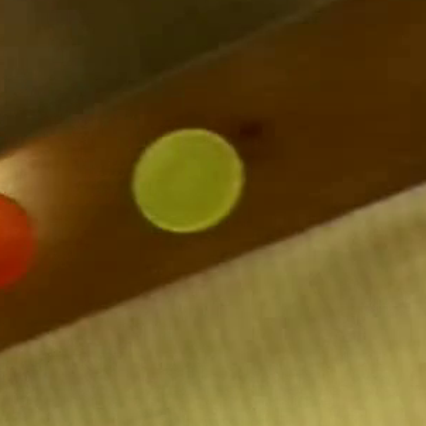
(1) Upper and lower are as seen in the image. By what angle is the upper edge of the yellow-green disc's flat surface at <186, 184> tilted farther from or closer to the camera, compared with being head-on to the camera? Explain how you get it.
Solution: Normal (right, down, forward): (0.12, 0.07, -0.99)
Result: 3 degrees closer to the camera
